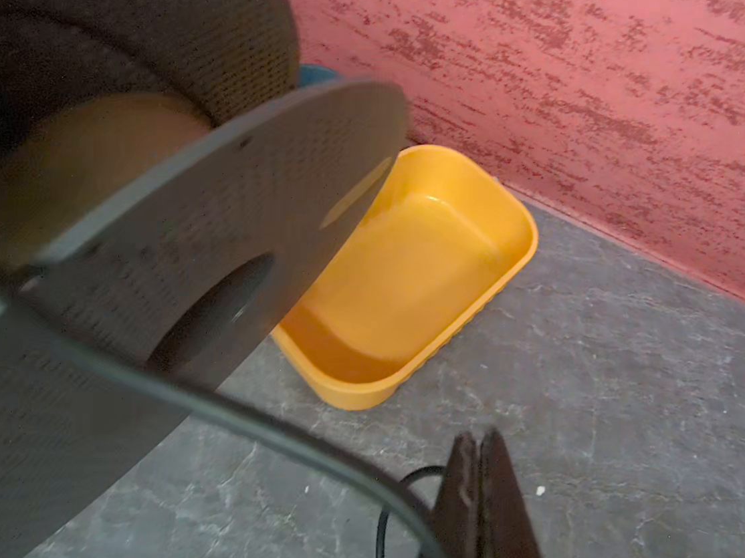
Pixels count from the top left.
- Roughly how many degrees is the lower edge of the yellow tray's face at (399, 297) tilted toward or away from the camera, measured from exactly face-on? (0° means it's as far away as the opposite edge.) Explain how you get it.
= Normal (right, down, forward): (0.07, -0.57, -0.82)
Result: 33 deg toward
